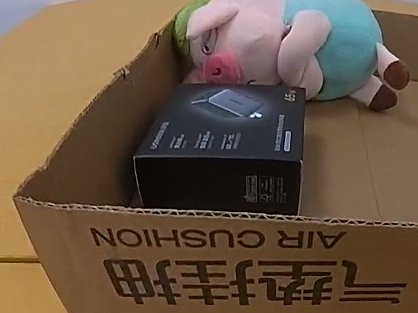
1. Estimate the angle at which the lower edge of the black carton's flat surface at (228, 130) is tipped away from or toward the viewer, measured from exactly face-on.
toward the viewer by 59°
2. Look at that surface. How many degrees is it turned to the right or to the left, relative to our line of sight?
to the left by 4°
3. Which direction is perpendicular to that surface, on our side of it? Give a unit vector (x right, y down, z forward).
[-0.08, -0.82, -0.57]
